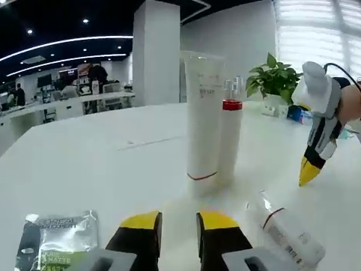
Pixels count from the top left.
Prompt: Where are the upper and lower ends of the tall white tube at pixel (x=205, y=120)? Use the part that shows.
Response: (x=204, y=51) and (x=201, y=190)

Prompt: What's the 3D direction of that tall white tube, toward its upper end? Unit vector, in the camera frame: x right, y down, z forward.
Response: (-0.02, -0.95, -0.32)

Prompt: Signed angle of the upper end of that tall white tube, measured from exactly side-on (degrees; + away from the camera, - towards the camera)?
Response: -16

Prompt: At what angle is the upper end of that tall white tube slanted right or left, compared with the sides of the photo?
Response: Right by 1°.

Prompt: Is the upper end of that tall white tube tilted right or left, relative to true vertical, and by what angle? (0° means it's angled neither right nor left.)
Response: Left by 2°.

